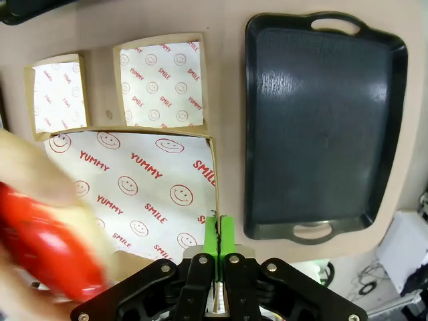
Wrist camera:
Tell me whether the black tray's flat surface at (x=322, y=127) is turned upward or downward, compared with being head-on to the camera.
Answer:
Downward.
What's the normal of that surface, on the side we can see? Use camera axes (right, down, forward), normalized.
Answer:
[-0.02, 0.41, -0.91]
